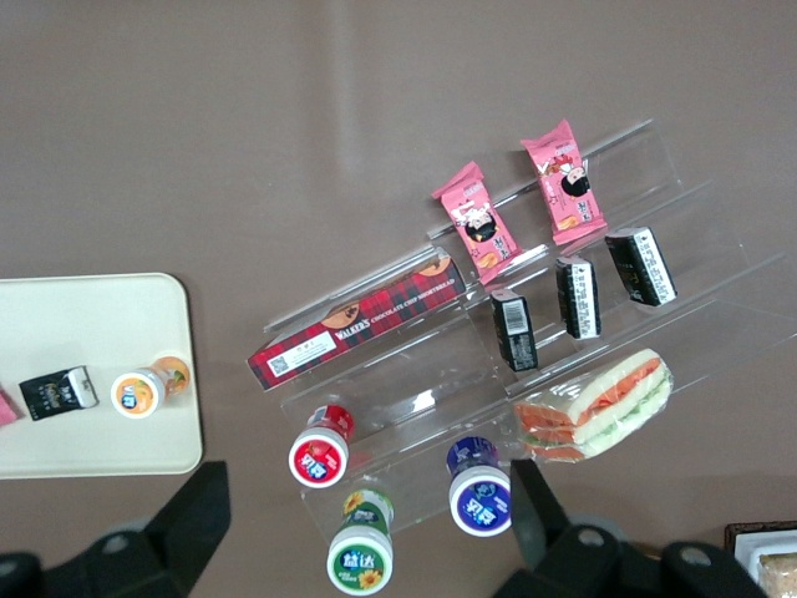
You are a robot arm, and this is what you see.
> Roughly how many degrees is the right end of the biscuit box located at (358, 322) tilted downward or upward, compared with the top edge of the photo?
Up by 27 degrees.
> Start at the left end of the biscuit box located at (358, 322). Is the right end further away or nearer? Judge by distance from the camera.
Nearer.
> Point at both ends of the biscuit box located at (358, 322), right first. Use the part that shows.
(458, 272) and (254, 375)
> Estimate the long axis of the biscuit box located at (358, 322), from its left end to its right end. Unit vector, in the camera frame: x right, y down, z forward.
[0.89, -0.45, -0.08]
